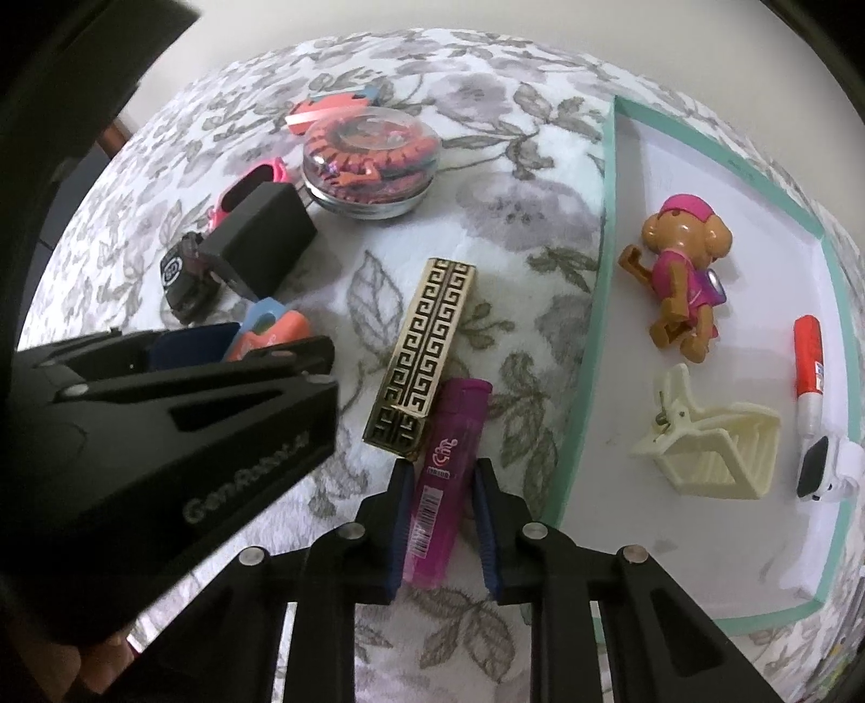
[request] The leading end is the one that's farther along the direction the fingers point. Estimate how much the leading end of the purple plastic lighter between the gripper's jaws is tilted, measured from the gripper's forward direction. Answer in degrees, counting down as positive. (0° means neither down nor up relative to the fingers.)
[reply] -62
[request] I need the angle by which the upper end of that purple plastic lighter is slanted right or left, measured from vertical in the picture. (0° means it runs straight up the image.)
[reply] Right by 13 degrees.
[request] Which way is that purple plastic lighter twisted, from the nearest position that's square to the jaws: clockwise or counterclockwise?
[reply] Clockwise.
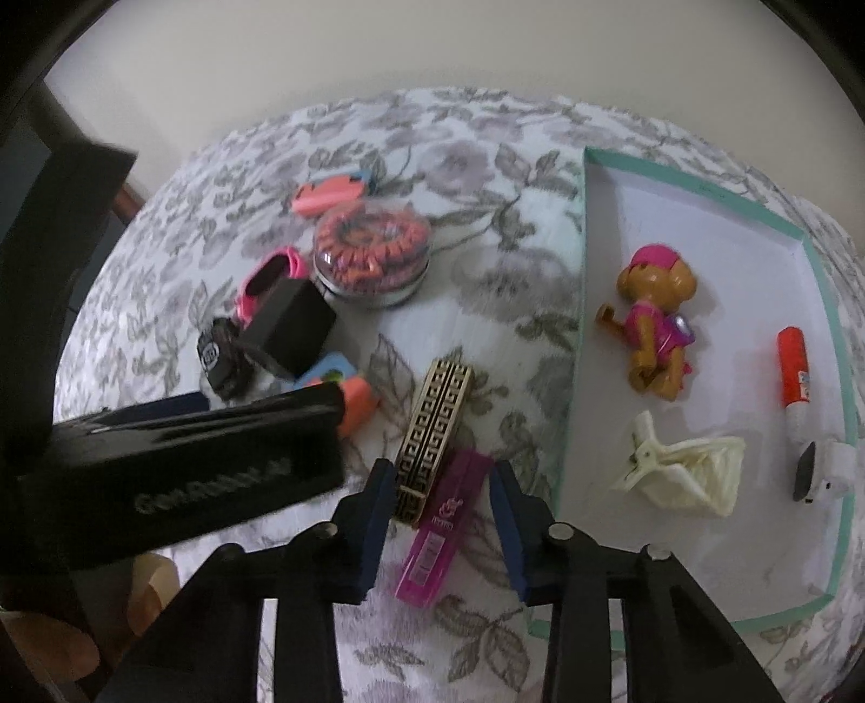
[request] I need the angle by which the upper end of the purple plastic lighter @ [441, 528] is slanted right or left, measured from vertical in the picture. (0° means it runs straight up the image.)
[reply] Right by 23 degrees.
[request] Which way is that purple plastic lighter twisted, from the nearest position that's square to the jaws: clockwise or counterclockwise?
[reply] Clockwise.
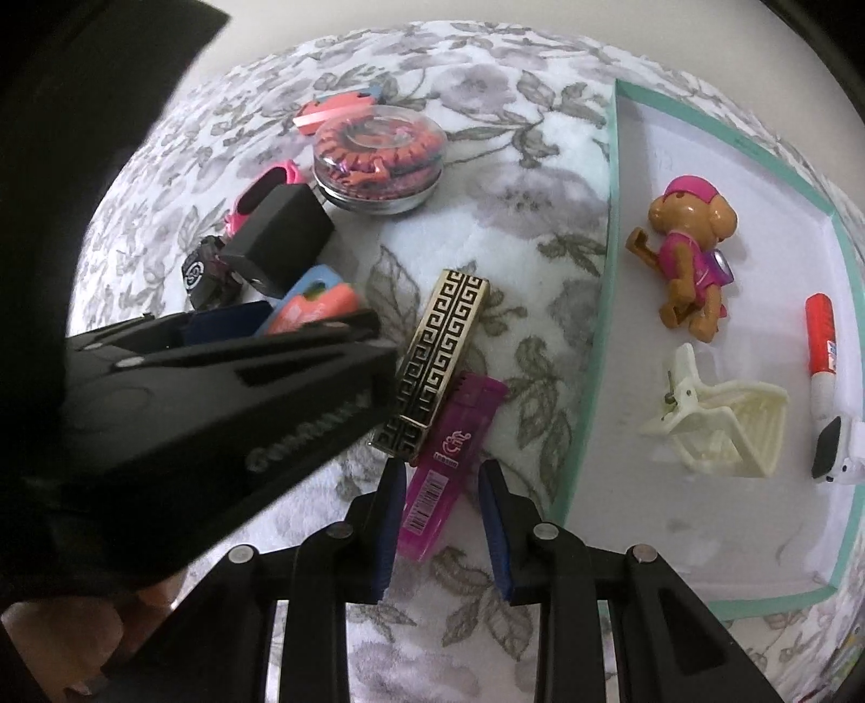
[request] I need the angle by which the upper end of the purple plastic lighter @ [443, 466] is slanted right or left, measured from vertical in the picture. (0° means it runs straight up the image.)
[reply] Right by 21 degrees.
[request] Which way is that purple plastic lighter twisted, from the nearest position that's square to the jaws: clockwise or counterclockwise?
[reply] Clockwise.
